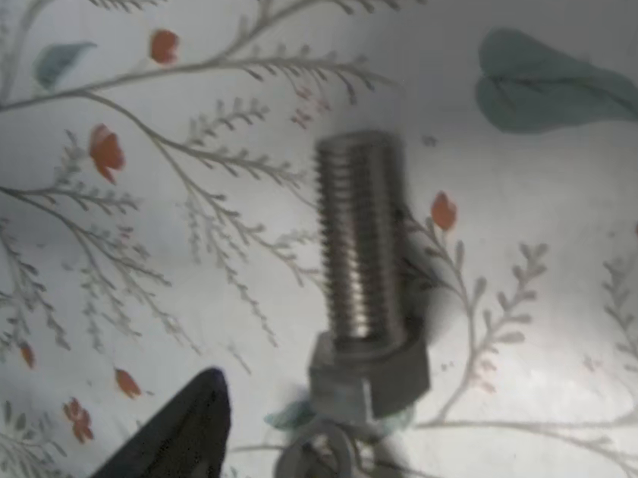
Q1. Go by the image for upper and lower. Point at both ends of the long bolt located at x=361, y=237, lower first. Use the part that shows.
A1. x=367, y=352 and x=356, y=131

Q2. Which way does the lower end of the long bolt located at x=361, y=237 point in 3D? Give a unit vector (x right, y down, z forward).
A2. x=0.08, y=0.98, z=0.20

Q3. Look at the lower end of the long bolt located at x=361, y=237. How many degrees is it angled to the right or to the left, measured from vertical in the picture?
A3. 3° to the right.

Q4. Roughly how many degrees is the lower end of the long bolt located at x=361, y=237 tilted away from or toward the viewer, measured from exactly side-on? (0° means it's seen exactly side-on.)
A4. 12° away from the viewer.

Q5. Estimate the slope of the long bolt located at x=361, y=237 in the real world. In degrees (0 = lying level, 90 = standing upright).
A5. 11°.

